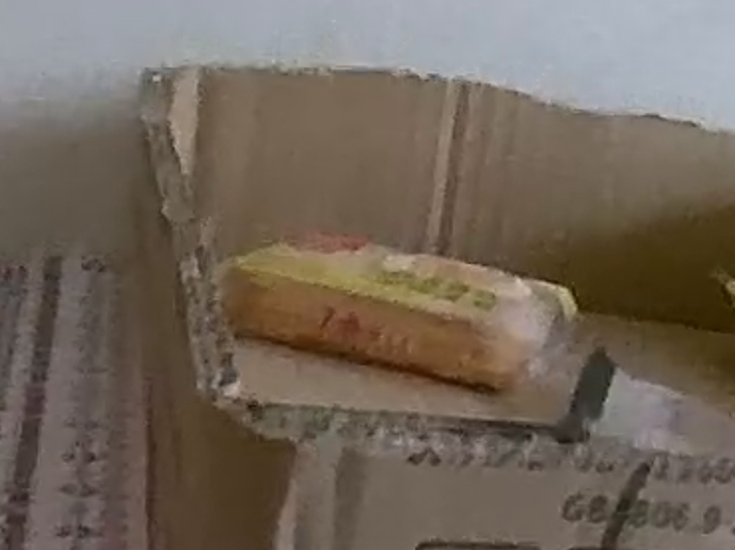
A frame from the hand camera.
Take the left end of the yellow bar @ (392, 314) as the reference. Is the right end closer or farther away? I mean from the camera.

Closer

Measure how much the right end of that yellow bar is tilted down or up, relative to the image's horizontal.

10 deg down

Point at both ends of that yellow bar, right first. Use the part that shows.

(564, 349) and (219, 286)

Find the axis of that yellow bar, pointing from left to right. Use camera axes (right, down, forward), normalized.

[0.97, 0.15, -0.20]

